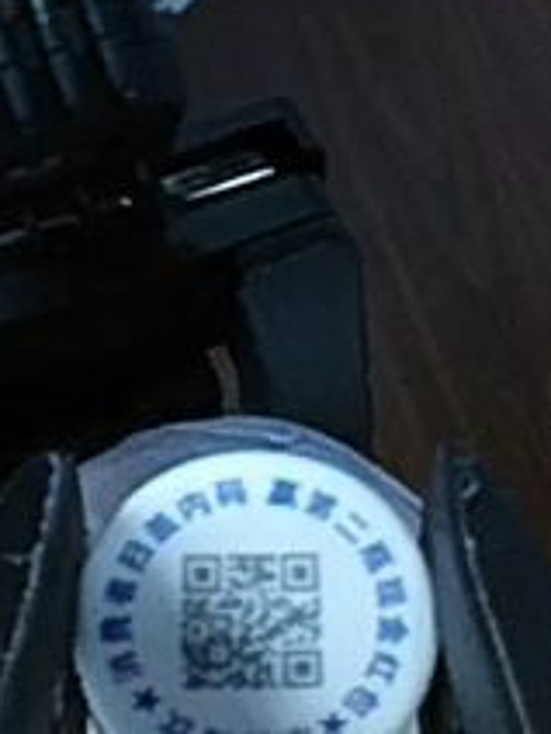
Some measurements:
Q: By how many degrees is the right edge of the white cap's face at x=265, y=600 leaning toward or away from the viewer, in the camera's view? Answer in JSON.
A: {"direction": "away", "degrees": 1}
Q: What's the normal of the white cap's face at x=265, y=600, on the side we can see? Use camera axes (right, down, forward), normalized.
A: x=0.03, y=0.05, z=-1.00
